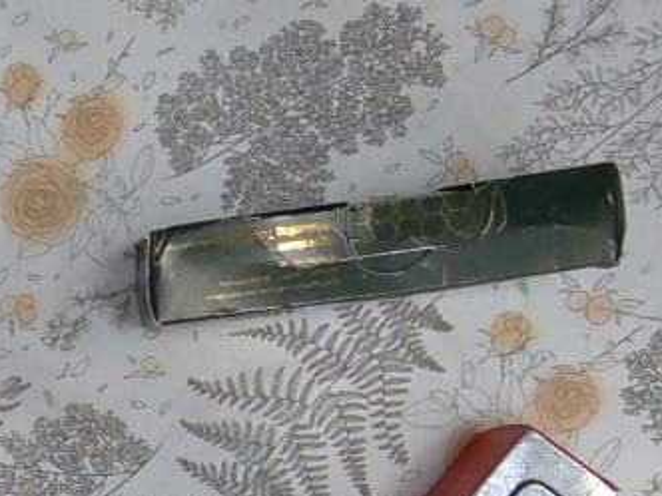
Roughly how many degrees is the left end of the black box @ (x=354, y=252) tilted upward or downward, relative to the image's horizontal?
Downward by 8 deg.
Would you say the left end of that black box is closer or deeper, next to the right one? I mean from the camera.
Closer.
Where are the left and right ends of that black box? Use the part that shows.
(x=136, y=283) and (x=623, y=213)
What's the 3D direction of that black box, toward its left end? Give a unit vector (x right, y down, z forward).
x=-0.95, y=0.10, z=-0.30
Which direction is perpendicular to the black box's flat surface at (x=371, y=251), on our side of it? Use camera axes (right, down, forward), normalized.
x=0.28, y=-0.19, z=-0.94
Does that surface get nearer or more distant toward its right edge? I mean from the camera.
More distant.
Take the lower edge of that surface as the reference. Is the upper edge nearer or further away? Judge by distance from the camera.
Further away.
